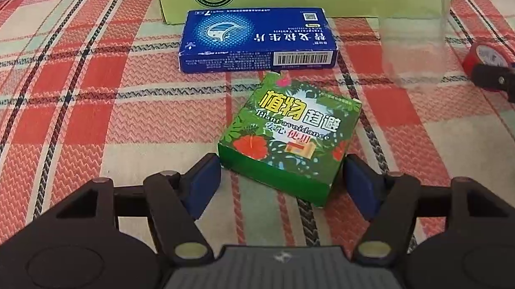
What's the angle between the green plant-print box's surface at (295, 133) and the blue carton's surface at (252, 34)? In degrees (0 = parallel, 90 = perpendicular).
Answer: 1 degree
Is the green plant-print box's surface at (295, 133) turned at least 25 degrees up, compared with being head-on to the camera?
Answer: yes
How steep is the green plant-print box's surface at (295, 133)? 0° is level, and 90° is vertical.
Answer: 1 degree
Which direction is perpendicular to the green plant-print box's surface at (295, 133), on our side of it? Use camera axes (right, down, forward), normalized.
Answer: x=-0.01, y=-0.55, z=-0.84
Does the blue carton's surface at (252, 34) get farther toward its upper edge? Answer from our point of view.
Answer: yes
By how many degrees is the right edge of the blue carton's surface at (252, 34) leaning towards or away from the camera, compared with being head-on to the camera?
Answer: 0 degrees
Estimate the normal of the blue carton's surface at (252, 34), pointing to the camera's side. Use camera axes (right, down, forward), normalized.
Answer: x=0.00, y=-0.53, z=-0.85
